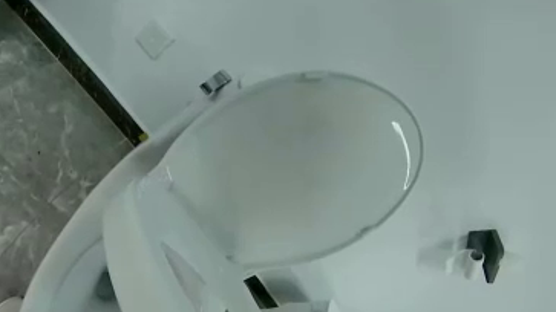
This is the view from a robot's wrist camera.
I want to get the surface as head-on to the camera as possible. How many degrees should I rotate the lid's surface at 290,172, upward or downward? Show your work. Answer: Normal (right, down, forward): x=0.00, y=0.37, z=-0.93
Result: Turn it up by 25 deg
